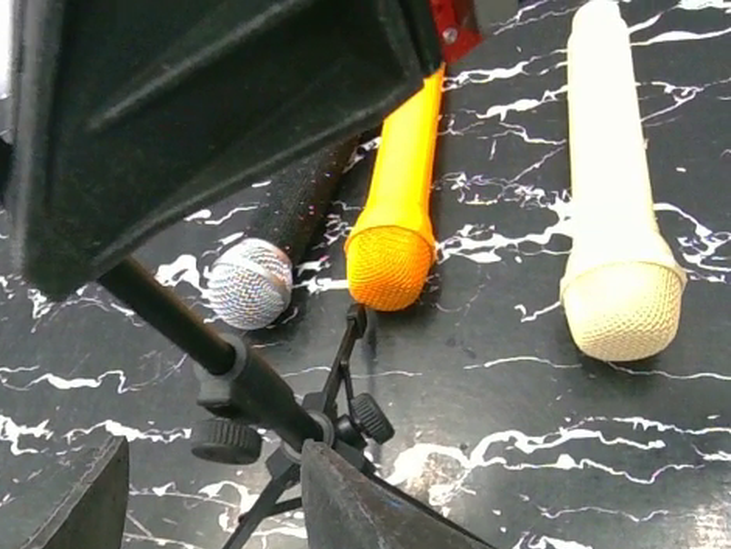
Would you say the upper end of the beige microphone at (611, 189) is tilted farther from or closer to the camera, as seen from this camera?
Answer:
farther from the camera
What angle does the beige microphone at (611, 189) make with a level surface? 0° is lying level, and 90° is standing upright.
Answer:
6°
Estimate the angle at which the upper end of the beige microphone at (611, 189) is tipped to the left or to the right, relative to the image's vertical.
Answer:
to the left by 6°
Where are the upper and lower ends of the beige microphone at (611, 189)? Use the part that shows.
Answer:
(592, 0) and (628, 360)
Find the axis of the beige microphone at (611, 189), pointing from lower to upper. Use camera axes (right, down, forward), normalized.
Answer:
x=0.10, y=-0.77, z=0.64
